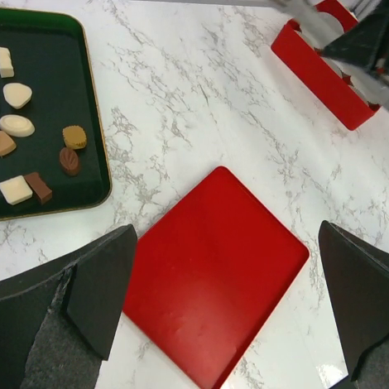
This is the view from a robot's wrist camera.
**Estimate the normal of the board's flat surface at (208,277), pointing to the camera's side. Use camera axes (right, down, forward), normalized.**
[0.27, -0.35, -0.90]

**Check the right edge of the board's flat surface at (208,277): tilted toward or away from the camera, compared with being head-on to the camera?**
away

